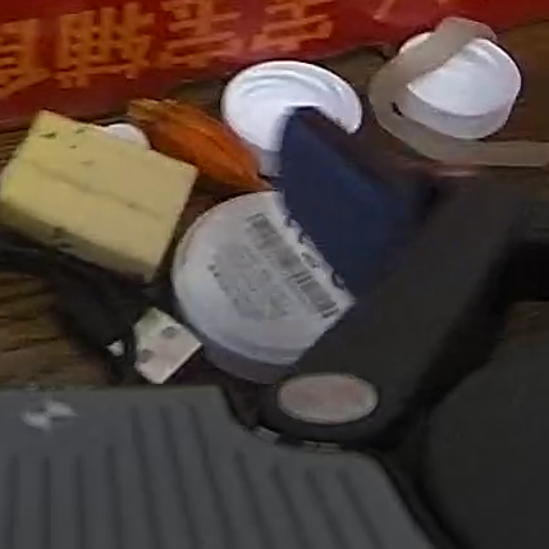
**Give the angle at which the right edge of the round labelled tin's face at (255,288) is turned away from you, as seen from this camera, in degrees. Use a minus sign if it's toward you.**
6

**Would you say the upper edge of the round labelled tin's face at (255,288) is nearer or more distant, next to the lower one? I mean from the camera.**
more distant

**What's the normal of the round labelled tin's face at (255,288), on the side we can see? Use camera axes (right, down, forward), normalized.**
(0.10, -0.56, -0.82)

